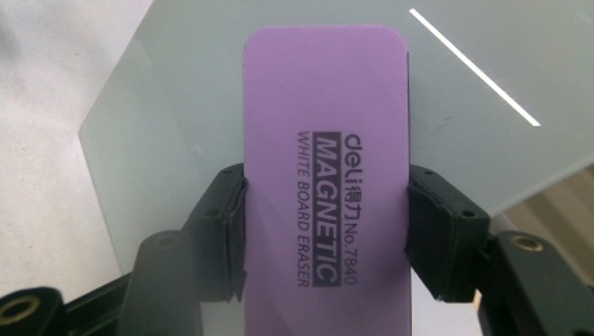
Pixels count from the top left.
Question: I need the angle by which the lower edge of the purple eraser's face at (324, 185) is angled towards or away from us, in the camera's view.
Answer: Away from us by 3°

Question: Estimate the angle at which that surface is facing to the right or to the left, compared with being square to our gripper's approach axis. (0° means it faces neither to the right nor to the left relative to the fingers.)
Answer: To the left by 4°

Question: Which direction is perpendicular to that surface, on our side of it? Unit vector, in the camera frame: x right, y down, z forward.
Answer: [-0.07, 0.00, -1.00]

